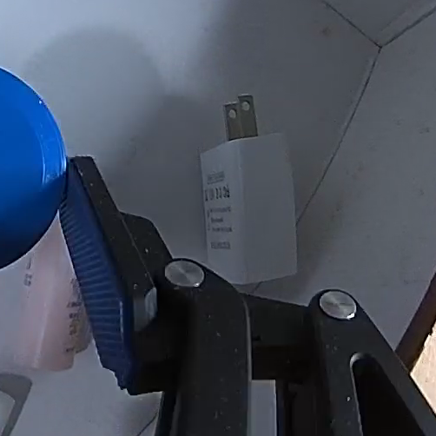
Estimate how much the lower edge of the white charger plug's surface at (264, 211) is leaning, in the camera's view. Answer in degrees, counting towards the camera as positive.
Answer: 3
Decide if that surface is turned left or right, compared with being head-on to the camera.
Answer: right
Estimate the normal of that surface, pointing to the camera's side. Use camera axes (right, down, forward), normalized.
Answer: [0.33, -0.03, -0.94]
